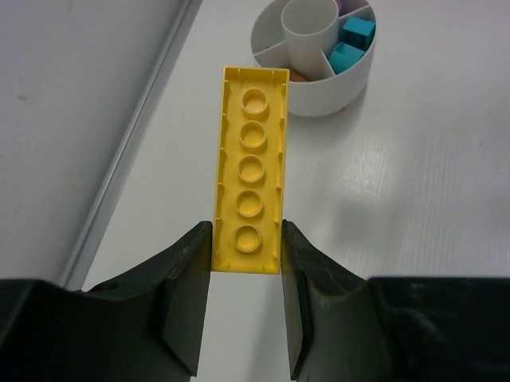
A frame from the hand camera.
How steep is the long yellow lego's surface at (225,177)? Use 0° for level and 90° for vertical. 20°
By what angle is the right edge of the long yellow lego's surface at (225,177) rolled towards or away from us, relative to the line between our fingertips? away from us by 2°
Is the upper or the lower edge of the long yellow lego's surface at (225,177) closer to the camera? the lower edge
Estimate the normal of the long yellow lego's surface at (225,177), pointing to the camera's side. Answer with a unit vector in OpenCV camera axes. x=0.03, y=-0.10, z=-0.99
